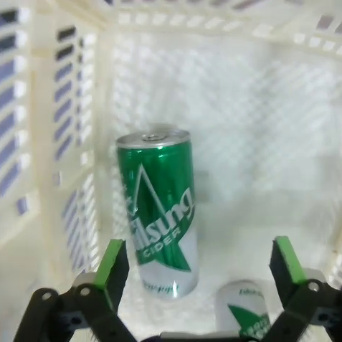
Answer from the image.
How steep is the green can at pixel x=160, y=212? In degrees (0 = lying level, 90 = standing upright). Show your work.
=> Ends: lower x=175, y=298; upper x=148, y=125
Axis, upper to lower (right, down, forward): [0.12, 0.94, 0.32]
Up: [-0.11, 0.34, -0.94]
Result: 0°.
